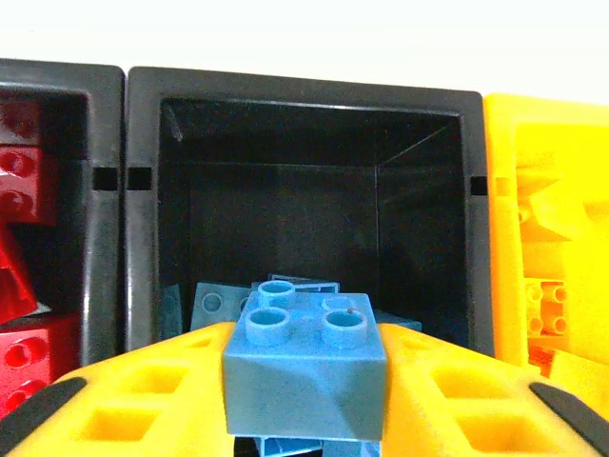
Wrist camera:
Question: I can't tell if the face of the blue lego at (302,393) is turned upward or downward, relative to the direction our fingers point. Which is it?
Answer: up

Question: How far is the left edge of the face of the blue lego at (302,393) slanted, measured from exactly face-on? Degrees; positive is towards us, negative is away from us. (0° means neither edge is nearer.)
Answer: -3

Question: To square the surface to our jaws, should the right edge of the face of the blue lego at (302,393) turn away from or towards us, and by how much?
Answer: turn it 1 degree away from us

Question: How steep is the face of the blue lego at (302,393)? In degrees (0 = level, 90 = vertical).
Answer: 25 degrees

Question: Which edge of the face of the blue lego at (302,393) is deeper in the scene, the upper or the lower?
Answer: lower

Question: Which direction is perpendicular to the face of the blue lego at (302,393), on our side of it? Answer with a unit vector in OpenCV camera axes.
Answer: [-0.03, 0.26, -0.97]

